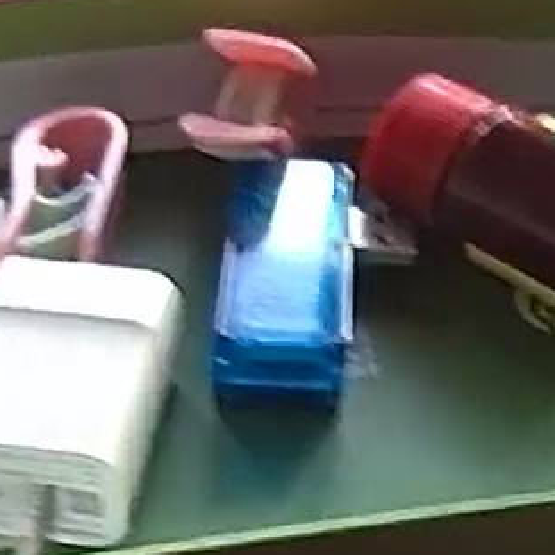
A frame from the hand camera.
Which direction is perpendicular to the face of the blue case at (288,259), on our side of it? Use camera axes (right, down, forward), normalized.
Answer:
x=0.05, y=-0.75, z=-0.66
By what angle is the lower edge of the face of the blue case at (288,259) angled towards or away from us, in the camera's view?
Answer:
50° towards us
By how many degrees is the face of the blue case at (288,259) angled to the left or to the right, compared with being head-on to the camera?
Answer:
5° to the right
